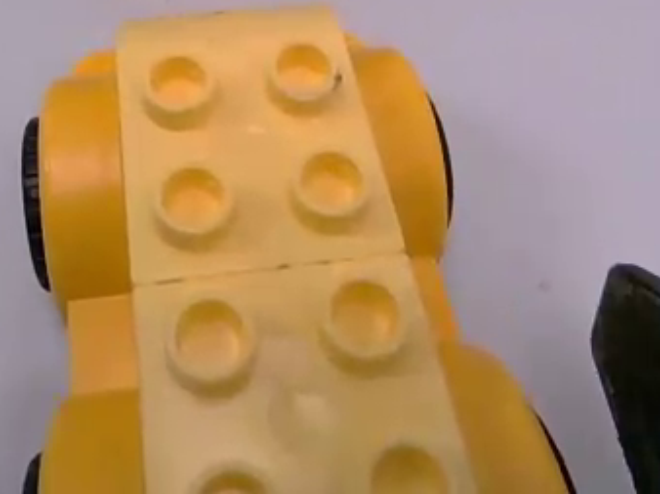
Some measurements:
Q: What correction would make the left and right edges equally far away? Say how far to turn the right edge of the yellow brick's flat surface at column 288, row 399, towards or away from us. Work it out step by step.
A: Normal (right, down, forward): (0.12, -0.43, -0.89)
Result: Turn it towards us by 4 deg
